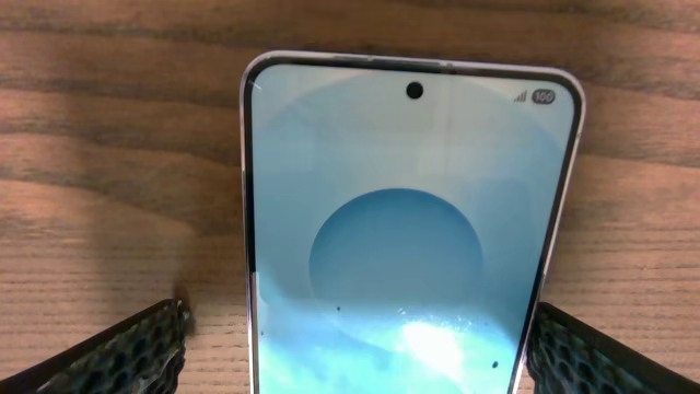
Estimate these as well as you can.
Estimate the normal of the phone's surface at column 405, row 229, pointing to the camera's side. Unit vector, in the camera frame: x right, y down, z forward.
x=-0.01, y=0.27, z=-0.96
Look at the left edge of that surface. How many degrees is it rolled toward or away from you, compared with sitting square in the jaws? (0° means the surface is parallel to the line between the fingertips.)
0 deg
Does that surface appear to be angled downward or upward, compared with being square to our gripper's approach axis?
Up
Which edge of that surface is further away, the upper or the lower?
Lower
